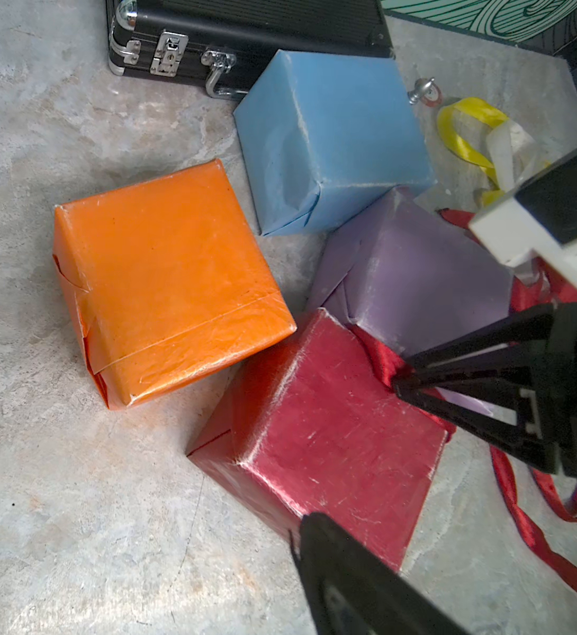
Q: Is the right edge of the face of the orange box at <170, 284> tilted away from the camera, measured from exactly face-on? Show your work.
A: Normal (right, down, forward): (0.58, -0.24, -0.78)
Result: yes
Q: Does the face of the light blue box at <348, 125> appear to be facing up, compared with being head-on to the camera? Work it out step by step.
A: Normal (right, down, forward): (0.57, -0.23, -0.79)
Result: yes
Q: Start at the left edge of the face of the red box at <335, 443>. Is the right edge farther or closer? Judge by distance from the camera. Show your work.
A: Normal (right, down, forward): (0.59, -0.26, -0.77)
Result: farther
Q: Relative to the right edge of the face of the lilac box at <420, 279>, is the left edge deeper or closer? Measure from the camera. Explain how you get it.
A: Normal (right, down, forward): (0.56, -0.26, -0.79)
Result: closer
